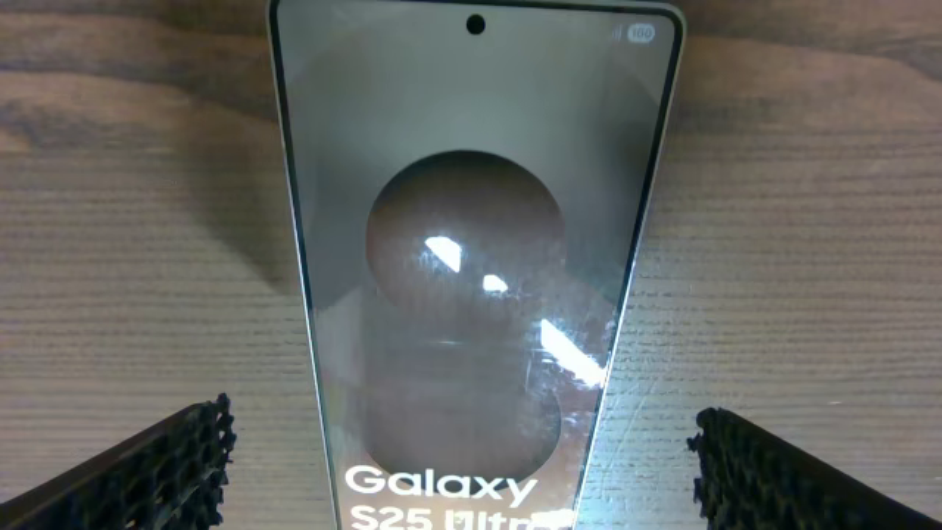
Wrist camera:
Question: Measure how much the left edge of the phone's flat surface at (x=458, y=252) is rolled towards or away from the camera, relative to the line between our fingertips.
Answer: towards by 1°

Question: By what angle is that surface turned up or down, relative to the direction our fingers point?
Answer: down by 1°

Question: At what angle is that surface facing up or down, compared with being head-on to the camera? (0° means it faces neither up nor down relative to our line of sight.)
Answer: down by 25°

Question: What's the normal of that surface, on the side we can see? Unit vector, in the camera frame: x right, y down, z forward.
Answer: [0.01, 0.45, -0.89]

